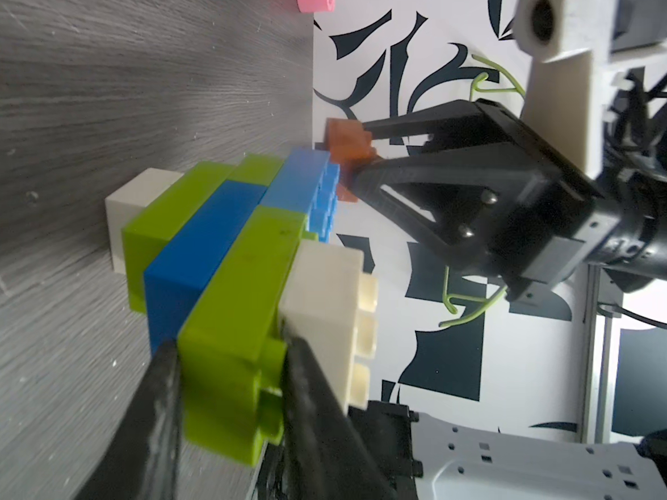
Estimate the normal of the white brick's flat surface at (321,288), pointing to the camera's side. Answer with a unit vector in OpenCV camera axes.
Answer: x=0.14, y=-0.80, z=-0.59
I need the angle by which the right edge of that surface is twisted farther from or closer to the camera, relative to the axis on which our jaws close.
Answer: 1 degree farther.
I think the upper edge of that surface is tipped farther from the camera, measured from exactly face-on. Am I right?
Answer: Yes.
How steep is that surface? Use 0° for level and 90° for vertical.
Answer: 83 degrees.
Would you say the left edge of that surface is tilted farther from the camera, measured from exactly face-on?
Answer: No.
